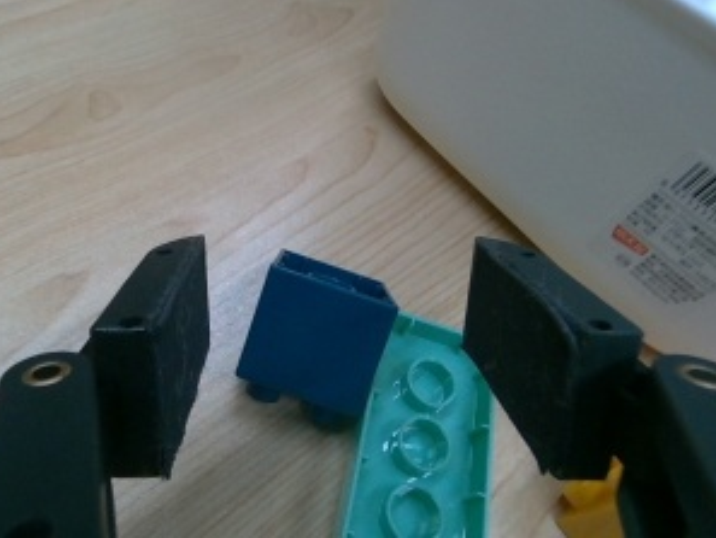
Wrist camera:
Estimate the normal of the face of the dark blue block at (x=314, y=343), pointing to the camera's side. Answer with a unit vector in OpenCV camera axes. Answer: x=0.08, y=0.17, z=-0.98
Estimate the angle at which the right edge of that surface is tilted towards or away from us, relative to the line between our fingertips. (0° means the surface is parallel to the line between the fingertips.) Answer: 3 degrees towards
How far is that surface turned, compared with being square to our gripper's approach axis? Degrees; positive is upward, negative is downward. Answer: 10
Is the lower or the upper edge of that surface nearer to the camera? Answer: Upper
